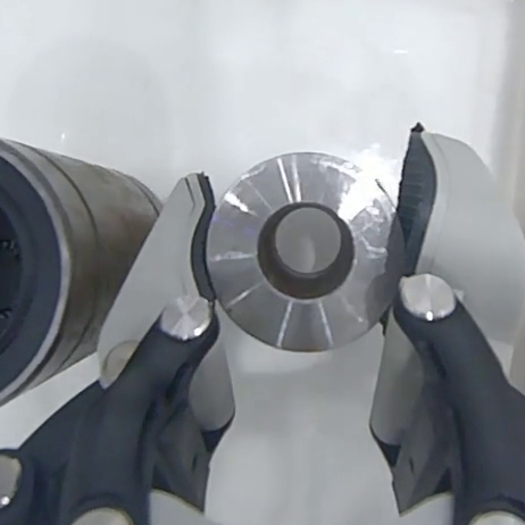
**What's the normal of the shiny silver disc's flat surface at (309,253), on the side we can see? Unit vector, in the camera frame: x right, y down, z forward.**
(-0.12, -0.01, -0.99)

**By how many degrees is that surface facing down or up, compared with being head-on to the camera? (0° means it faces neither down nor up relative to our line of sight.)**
1° up

